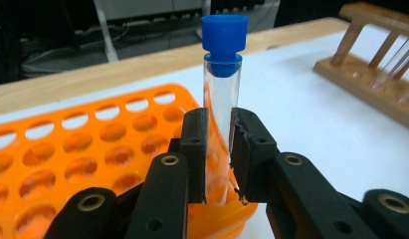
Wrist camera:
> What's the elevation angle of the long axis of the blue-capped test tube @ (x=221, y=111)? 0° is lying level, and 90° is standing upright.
75 deg
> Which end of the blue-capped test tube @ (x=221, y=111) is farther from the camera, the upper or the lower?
lower
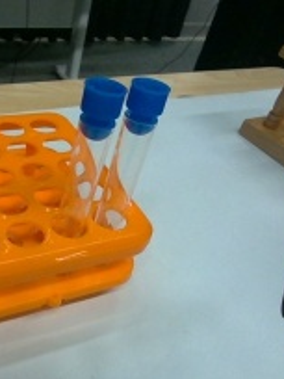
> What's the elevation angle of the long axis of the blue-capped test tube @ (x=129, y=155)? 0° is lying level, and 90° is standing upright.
88 deg
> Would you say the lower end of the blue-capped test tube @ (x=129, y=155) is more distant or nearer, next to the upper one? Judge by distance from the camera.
more distant
